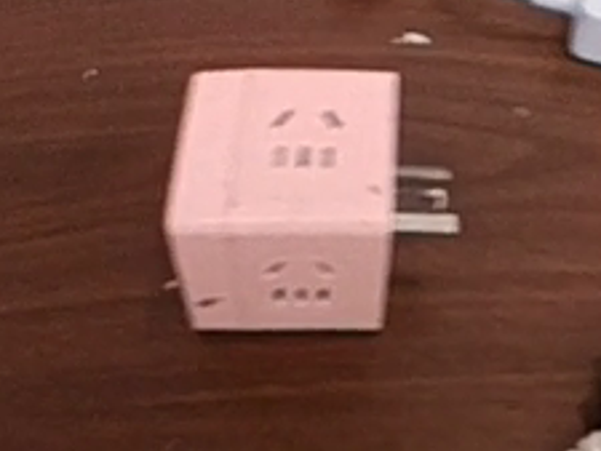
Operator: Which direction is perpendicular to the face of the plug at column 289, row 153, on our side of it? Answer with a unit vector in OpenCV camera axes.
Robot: (-0.03, -0.58, -0.81)
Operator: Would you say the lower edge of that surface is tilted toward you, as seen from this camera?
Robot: yes
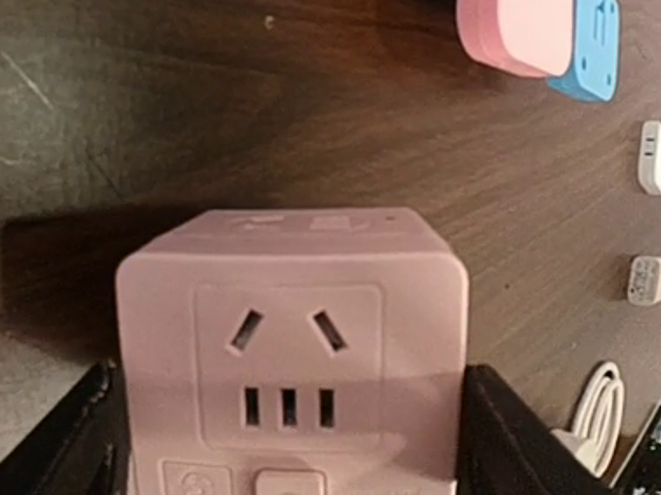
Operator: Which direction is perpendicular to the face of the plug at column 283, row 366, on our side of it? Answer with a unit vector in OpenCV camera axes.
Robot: (0.02, 0.14, -0.99)
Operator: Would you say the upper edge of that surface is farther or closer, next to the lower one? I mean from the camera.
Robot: closer
